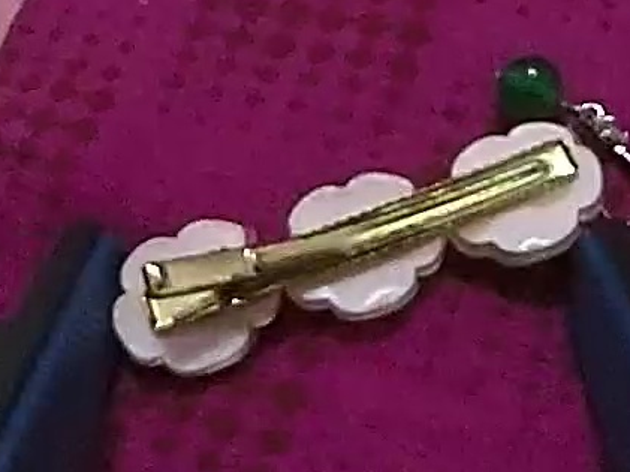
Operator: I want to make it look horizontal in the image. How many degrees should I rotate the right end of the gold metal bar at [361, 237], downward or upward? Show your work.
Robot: Ends: right [574, 160]; left [144, 305]
Result: turn it down by 19°
